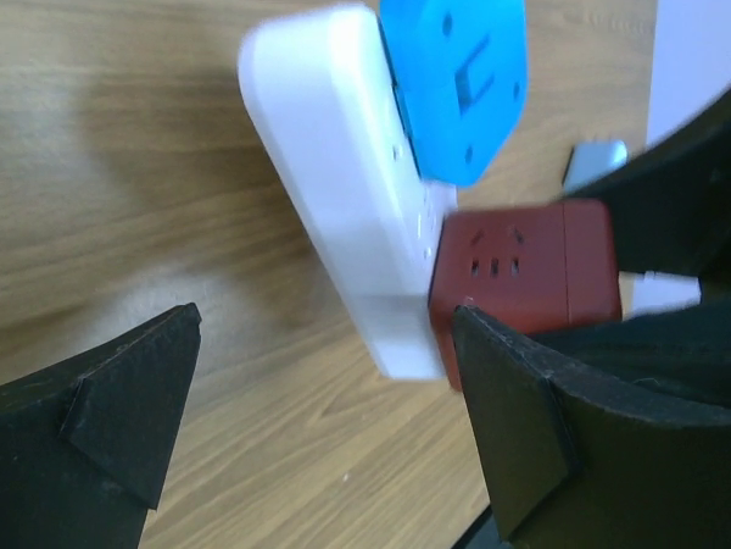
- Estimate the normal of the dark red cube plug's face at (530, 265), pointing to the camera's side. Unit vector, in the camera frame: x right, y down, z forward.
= x=-0.23, y=-0.67, z=-0.70
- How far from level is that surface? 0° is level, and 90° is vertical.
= 79°
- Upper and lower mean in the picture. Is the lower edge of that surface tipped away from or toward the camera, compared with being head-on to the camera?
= toward
